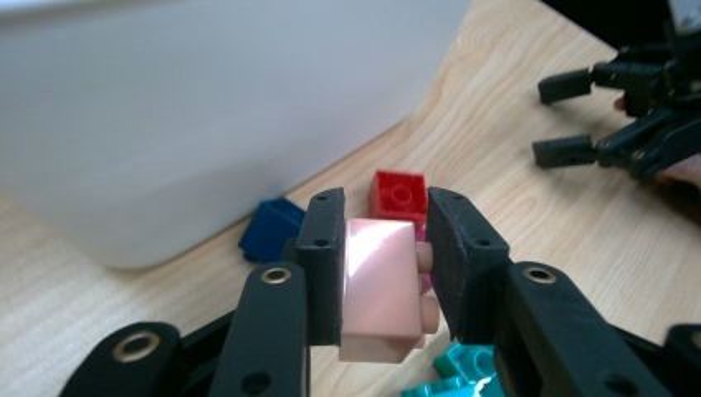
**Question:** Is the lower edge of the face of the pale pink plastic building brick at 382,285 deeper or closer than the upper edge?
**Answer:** Closer.

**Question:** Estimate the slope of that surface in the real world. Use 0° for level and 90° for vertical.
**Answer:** 10°.

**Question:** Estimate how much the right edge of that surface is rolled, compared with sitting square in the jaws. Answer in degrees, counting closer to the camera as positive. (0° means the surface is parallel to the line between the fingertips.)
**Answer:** -2

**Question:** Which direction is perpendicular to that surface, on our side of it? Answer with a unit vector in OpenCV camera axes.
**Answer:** (0.04, -0.61, -0.79)

